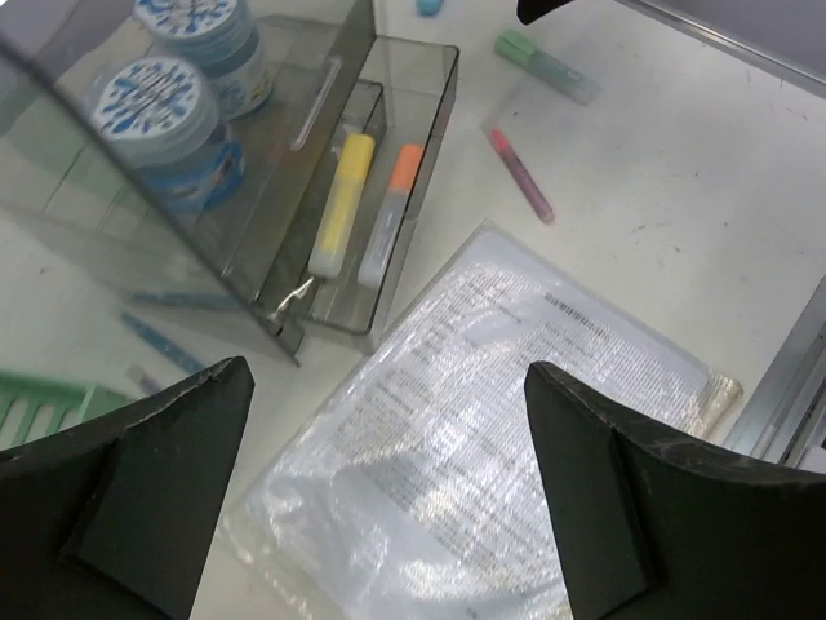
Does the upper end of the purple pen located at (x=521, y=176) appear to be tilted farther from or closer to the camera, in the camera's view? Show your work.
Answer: Ends: upper (x=491, y=129); lower (x=551, y=223)
Axis, lower to upper (right, down, forward): (-0.41, -0.85, 0.34)
Result: Farther from the camera.
